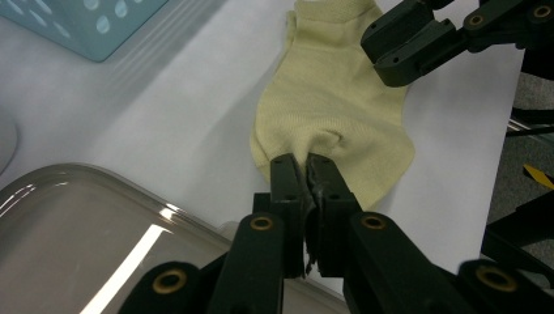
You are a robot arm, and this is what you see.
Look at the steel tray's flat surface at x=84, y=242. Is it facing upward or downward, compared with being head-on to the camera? Up.
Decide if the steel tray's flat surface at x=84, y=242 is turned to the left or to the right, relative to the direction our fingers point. Right.
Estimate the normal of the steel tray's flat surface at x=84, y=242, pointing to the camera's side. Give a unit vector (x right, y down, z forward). x=0.15, y=-0.38, z=-0.91
